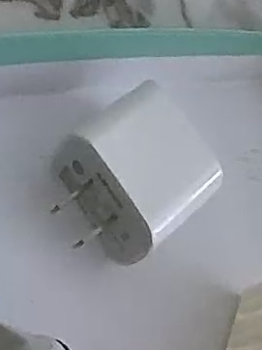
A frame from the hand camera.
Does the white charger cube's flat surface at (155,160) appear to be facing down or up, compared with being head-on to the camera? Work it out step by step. Normal (right, down, forward): [0.50, -0.38, -0.78]
Result: Up
